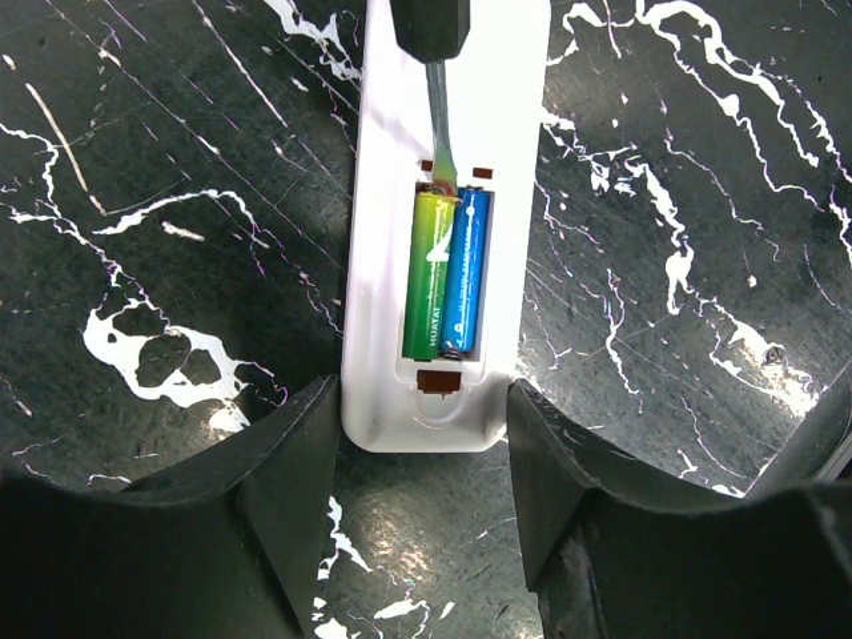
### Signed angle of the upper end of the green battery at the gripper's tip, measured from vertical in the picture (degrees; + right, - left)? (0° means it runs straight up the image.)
4

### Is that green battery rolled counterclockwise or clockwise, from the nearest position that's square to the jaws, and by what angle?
5° clockwise

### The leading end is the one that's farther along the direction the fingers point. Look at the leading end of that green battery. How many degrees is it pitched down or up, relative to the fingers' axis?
47° up

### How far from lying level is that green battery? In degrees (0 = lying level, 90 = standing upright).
2°

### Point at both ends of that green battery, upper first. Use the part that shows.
[433, 192] and [421, 360]

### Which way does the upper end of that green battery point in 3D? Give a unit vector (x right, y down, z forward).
x=0.07, y=-0.99, z=-0.10

